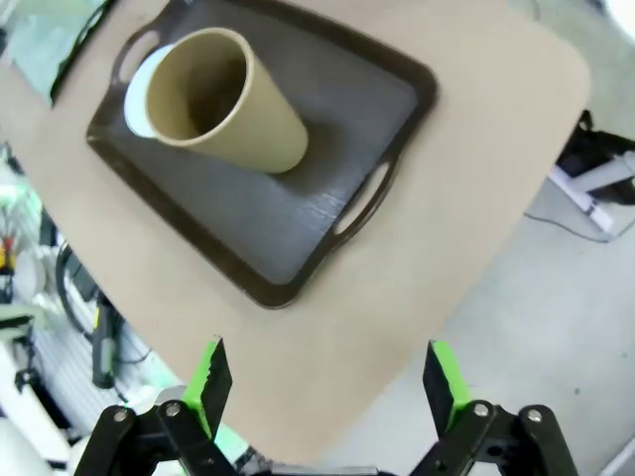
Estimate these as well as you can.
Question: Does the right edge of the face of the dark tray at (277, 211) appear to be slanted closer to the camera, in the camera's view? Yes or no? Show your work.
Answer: Normal (right, down, forward): x=-0.27, y=-0.02, z=-0.96
Result: Yes

